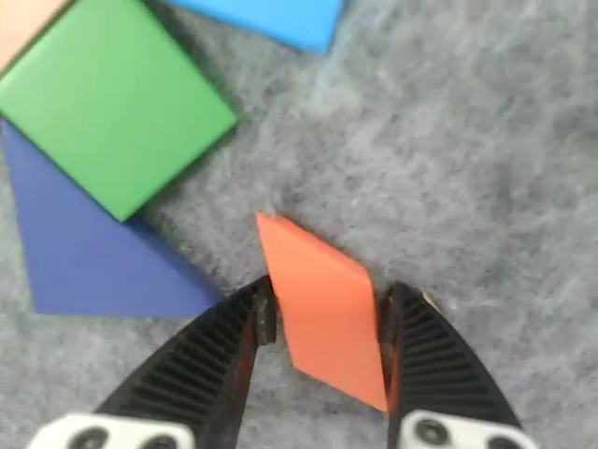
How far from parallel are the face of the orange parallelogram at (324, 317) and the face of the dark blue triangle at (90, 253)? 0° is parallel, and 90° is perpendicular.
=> 8 deg
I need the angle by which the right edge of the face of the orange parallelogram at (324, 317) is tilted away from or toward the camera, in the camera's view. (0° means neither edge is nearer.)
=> 0 deg
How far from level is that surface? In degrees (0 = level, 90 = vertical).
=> 7 deg
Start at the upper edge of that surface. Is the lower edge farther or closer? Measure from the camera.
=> farther
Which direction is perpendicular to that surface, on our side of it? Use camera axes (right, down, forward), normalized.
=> (-0.05, 0.46, -0.89)
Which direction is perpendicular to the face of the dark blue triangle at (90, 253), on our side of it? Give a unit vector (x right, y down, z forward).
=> (0.08, 0.42, -0.90)
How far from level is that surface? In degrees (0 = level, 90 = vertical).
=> 2 deg
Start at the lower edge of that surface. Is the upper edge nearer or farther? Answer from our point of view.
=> nearer
